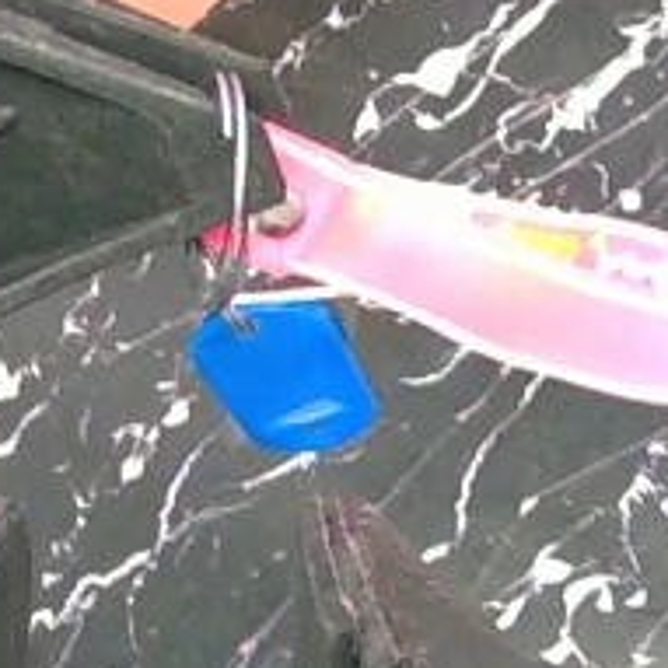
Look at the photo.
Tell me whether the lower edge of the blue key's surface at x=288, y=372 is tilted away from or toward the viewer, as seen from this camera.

away from the viewer

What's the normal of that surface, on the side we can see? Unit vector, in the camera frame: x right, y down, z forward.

[0.02, 0.45, -0.90]

